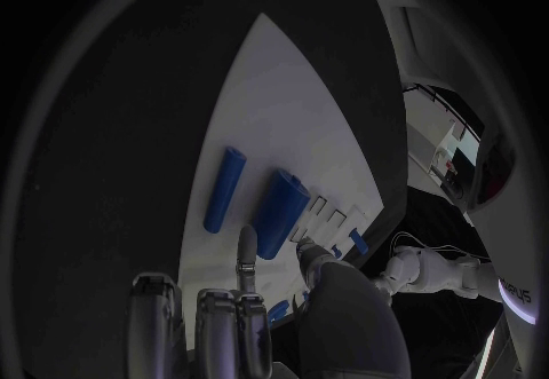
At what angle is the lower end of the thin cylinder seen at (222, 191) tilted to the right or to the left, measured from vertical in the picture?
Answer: to the left by 18 degrees
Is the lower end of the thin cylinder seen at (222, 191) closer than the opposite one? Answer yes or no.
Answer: no
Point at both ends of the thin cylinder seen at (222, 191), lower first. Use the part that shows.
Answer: (210, 232) and (237, 150)
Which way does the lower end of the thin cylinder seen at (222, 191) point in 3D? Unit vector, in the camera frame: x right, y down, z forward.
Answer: [-0.52, 0.80, 0.30]
